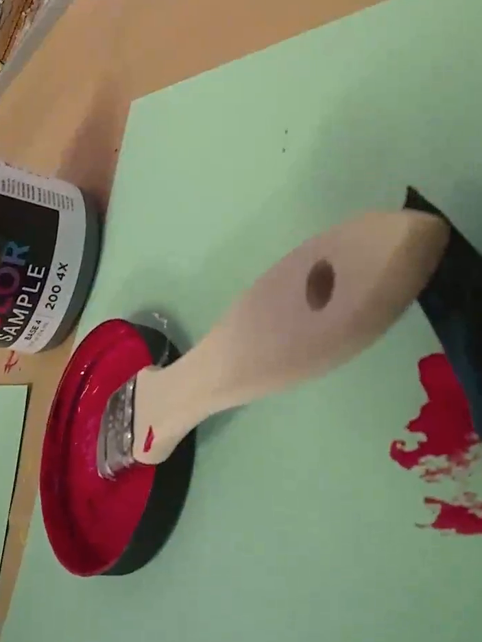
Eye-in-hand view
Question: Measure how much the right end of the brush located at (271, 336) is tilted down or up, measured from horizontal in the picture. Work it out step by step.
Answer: Ends: right (442, 216); left (89, 455)
Result: up by 34 degrees

